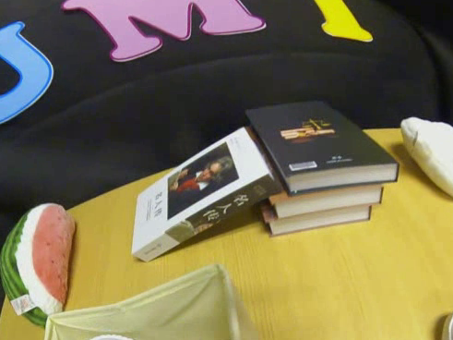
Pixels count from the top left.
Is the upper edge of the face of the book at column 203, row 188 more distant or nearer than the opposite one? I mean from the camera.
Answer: More distant
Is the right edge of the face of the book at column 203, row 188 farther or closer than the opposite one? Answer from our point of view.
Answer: Closer
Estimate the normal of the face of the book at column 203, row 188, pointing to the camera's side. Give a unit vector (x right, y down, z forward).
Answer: x=-0.60, y=-0.62, z=-0.51
